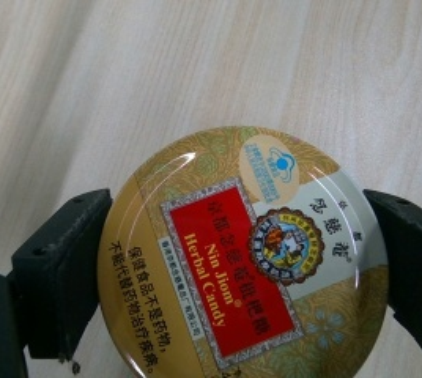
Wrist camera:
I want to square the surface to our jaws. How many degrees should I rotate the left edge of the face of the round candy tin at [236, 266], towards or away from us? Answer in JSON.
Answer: {"turn": "towards", "degrees": 1}
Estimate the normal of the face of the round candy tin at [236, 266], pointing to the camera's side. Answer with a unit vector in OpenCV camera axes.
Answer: [-0.01, -0.18, -0.98]
